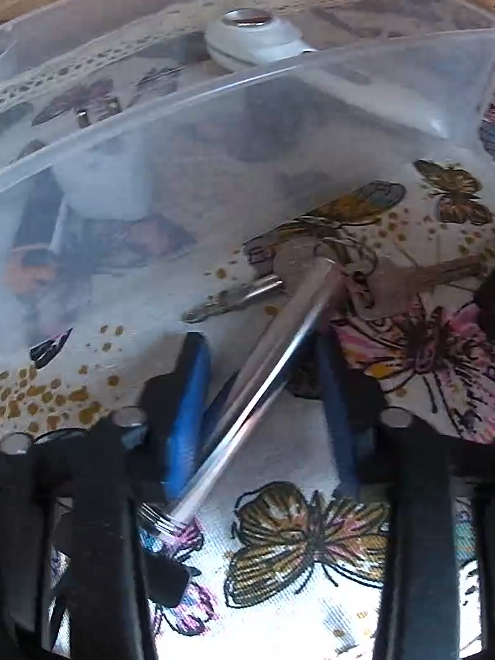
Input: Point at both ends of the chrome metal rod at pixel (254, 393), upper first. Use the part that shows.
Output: (329, 258) and (174, 522)
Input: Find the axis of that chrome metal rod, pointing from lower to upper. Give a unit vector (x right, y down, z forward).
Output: [0.50, -0.83, 0.23]
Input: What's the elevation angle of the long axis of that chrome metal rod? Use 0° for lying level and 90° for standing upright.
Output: 6 degrees
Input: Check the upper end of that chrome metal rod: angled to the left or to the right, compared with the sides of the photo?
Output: right
